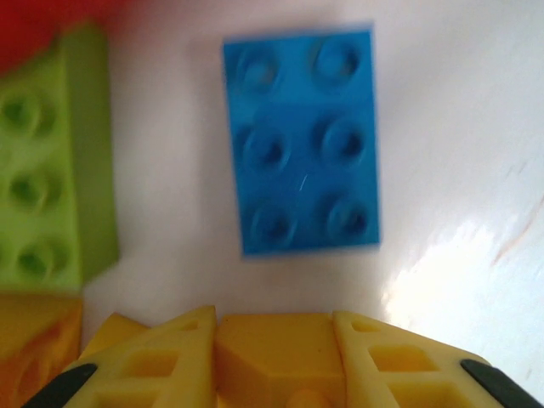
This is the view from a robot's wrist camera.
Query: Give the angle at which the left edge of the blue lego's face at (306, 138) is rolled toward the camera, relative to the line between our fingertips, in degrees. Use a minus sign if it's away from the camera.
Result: -2
